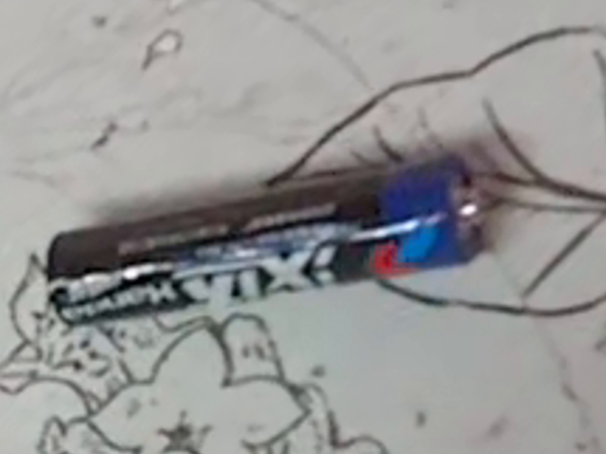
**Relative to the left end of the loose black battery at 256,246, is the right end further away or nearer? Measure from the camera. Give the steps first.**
Ends: right 487,207; left 40,283
Axis, left to right (right, down, forward): x=0.93, y=-0.14, z=-0.35
Result: Nearer.

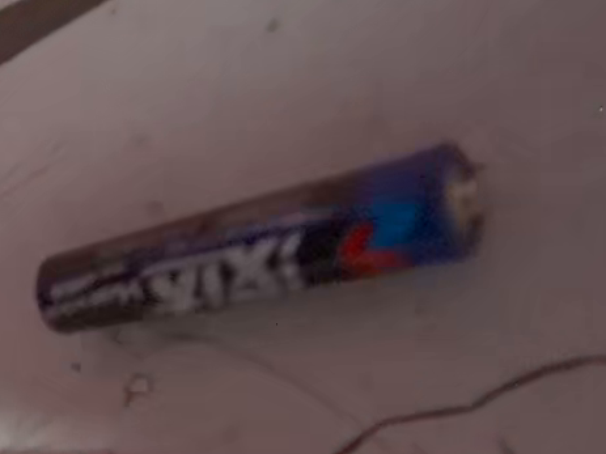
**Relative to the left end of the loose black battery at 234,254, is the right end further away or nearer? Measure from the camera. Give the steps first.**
Ends: right 482,194; left 36,301
Axis, left to right (right, down, forward): x=0.88, y=-0.19, z=-0.43
Result: Nearer.

